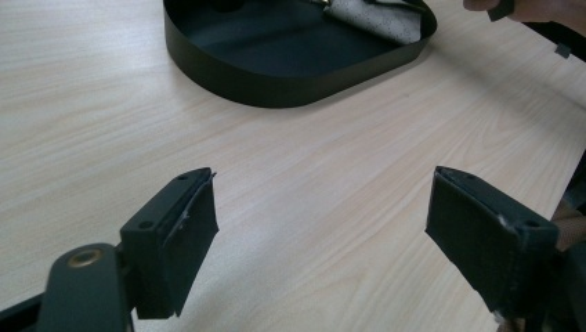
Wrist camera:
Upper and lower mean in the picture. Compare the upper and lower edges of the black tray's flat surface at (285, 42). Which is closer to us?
lower
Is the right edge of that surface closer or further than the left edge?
further
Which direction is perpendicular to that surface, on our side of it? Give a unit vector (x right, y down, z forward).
(0.27, -0.55, -0.79)
